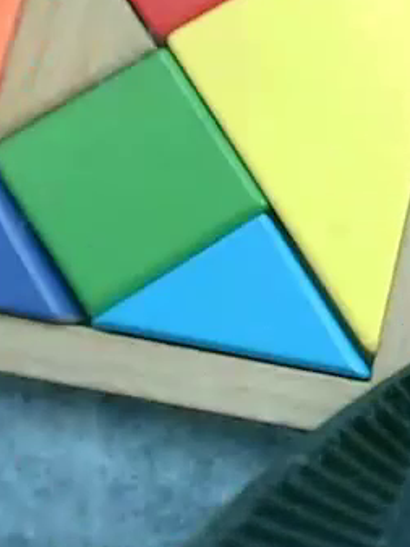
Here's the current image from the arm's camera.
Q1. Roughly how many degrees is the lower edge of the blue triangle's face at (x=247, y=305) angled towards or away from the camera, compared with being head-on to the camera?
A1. 2° towards the camera

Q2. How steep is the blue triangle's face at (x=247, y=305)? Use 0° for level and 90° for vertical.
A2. 1°

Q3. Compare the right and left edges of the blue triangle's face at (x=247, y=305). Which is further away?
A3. the left edge

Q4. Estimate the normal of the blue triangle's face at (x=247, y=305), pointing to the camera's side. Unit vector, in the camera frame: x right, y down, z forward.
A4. [-0.34, -0.08, -0.94]

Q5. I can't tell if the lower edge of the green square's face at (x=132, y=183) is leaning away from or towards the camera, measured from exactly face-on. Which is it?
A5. towards the camera

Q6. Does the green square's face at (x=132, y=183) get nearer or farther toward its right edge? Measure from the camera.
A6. nearer

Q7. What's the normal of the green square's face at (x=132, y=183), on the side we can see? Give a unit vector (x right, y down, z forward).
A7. [-0.34, -0.08, -0.94]

